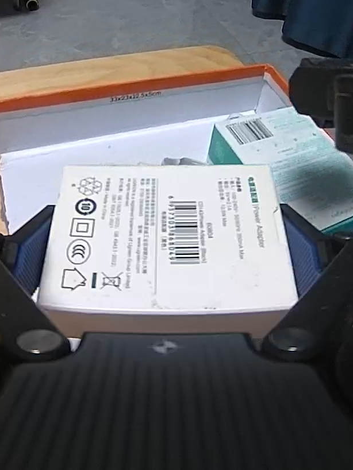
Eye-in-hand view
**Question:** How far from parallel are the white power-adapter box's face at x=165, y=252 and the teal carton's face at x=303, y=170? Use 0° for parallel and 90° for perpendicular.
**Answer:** 5°.

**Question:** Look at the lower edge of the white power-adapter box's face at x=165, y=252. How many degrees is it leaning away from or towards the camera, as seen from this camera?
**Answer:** Towards by 33°.

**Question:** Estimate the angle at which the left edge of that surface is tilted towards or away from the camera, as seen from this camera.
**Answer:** Away by 1°.

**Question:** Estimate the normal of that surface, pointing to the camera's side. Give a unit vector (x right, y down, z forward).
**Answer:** x=0.00, y=-0.57, z=-0.82

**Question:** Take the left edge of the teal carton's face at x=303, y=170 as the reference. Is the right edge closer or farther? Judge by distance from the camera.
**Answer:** Farther.

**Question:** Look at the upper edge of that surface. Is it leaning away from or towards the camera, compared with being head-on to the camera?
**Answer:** Away.

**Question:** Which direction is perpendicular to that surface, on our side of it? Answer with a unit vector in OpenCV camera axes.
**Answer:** x=0.09, y=-0.57, z=-0.81

